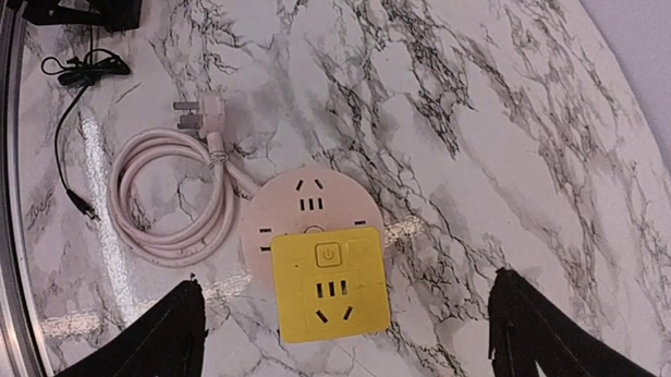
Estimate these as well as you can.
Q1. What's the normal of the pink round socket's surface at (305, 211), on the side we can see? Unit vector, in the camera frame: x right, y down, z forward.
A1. (0.15, -0.23, -0.96)

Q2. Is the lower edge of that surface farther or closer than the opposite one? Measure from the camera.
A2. Closer

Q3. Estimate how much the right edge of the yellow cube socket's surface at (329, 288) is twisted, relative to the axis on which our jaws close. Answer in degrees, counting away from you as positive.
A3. 9

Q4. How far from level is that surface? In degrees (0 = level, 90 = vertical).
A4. 2°

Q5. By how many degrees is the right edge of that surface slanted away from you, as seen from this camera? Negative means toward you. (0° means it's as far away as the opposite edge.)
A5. 7

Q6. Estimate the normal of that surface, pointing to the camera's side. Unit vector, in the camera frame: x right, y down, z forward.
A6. (0.14, -0.19, -0.97)

